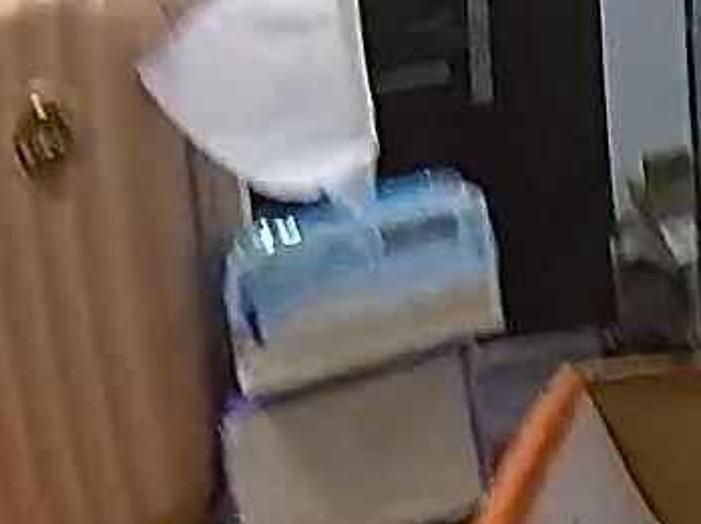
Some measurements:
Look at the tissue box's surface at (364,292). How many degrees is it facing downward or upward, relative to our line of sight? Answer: down by 3 degrees
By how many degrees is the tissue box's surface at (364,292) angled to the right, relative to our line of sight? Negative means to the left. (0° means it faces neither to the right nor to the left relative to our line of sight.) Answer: 0
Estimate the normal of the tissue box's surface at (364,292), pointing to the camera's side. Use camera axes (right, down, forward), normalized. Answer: x=-0.01, y=0.03, z=-1.00
